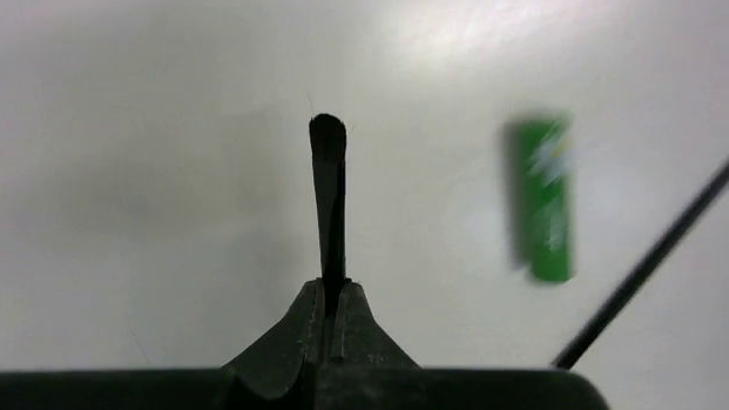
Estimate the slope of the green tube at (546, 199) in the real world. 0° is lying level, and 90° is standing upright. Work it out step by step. Ends: upper (542, 116); lower (550, 281)
Axis, lower to upper (right, down, forward): (-0.21, -0.91, -0.35)
Up: (0.07, 0.34, -0.94)
Result: 0 degrees.
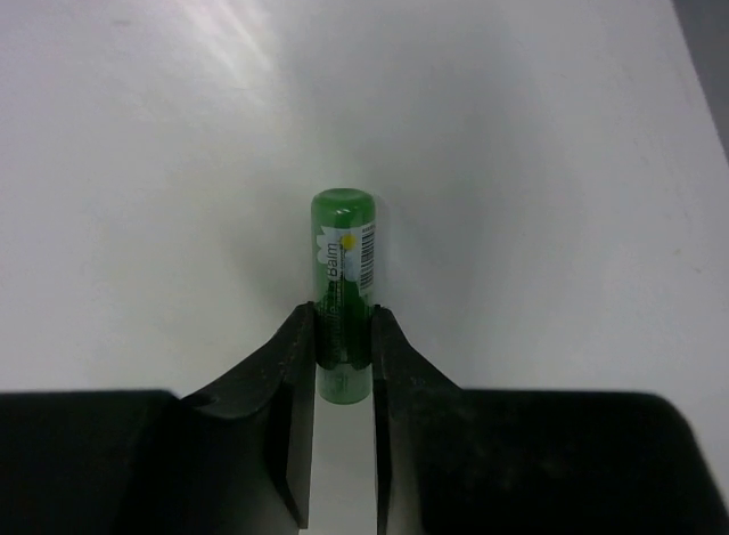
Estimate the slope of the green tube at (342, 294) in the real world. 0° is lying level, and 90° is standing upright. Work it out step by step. Ends: upper (342, 188); lower (343, 403)
Axis, lower to upper (right, down, forward): (0.02, -0.91, -0.41)
Up: (0.08, 0.39, -0.92)
Result: 1 degree.
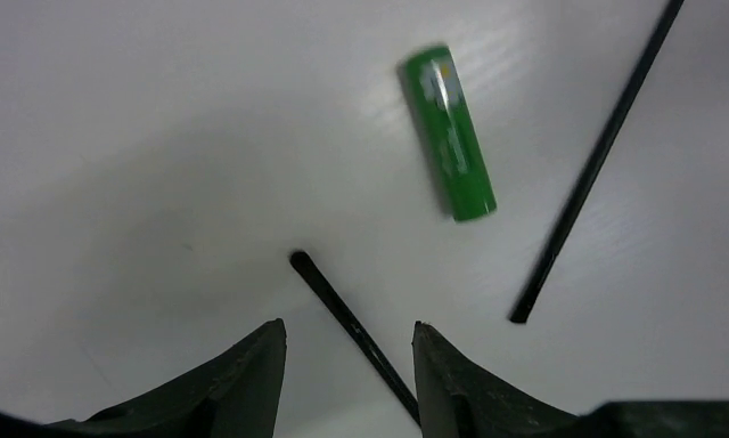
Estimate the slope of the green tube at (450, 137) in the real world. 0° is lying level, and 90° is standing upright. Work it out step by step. Ends: upper (419, 51); lower (479, 216)
Axis, lower to upper (right, down, forward): (-0.40, -0.90, -0.19)
Up: (0.07, 0.19, -0.98)
Result: 1 degree.
